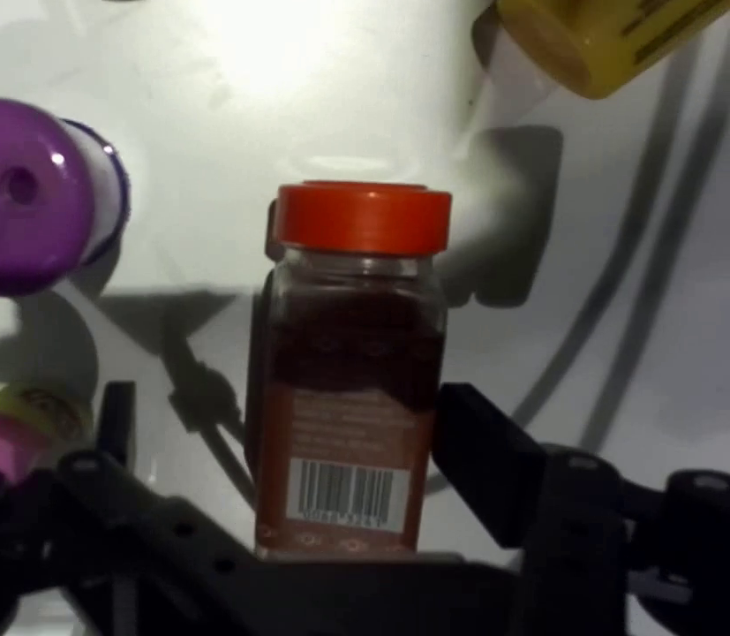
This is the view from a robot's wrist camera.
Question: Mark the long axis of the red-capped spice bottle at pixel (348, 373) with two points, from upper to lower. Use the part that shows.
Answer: (369, 183) and (326, 569)

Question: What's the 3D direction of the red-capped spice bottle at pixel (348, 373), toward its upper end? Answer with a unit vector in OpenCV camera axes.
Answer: x=0.11, y=-0.98, z=-0.14

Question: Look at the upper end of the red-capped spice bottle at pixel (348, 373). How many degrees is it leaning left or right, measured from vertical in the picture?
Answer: Right by 6°.

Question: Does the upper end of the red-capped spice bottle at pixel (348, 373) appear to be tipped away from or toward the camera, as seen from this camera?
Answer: Toward.

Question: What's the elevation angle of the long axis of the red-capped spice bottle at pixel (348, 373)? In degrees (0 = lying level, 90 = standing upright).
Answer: 4°.

